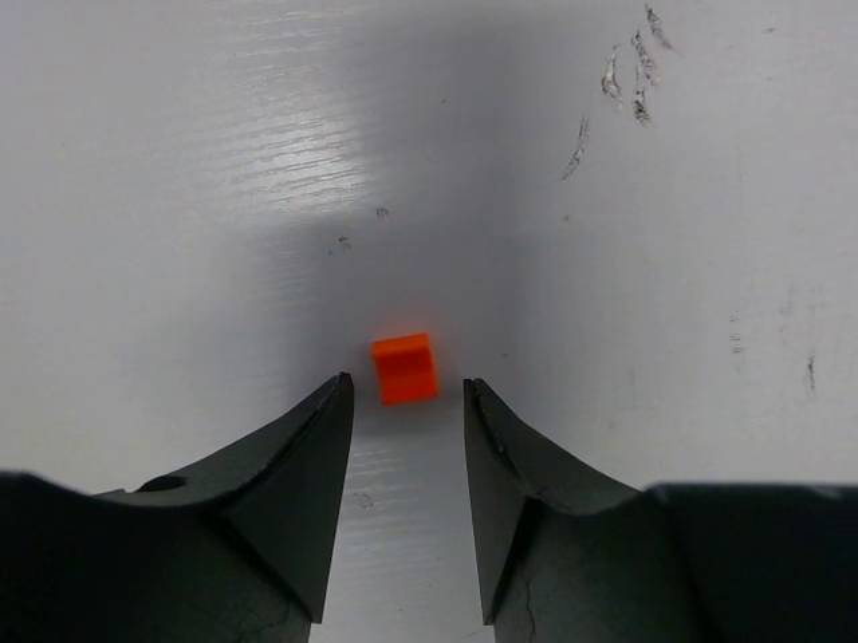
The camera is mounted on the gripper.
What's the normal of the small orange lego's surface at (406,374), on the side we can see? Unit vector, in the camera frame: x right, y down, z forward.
[0.06, 0.28, -0.96]
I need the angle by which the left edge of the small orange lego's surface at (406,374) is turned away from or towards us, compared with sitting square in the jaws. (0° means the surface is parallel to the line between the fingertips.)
towards by 4°
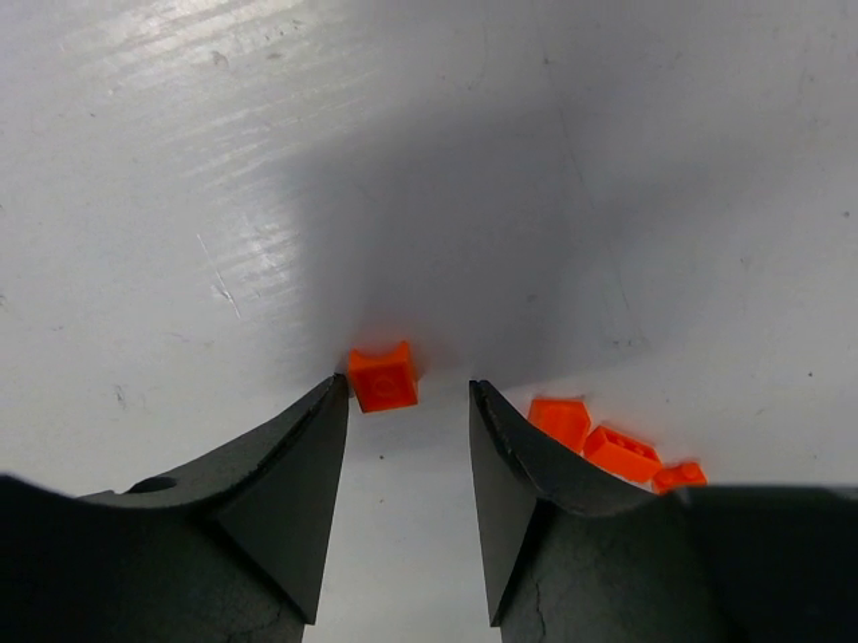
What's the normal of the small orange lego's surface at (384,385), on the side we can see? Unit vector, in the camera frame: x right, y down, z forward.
[0.04, 0.50, -0.87]
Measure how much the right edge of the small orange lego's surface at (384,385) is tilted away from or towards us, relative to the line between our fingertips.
away by 3°
